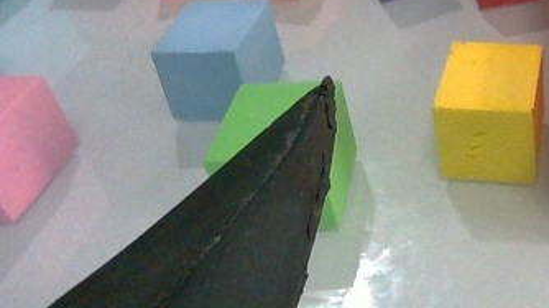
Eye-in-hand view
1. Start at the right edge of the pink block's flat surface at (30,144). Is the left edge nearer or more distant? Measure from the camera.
Nearer
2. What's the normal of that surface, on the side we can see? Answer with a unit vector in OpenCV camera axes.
x=0.94, y=0.04, z=-0.35
